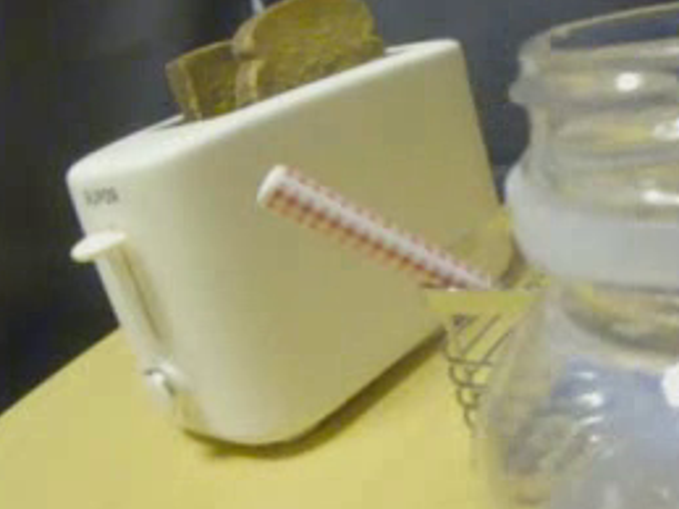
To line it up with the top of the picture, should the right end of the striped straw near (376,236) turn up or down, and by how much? turn it up by 27 degrees
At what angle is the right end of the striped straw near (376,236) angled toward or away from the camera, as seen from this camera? away by 7 degrees
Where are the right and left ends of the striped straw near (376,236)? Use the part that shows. (490,294) and (263,178)
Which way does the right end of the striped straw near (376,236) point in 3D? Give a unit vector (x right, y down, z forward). x=0.87, y=0.48, z=0.09
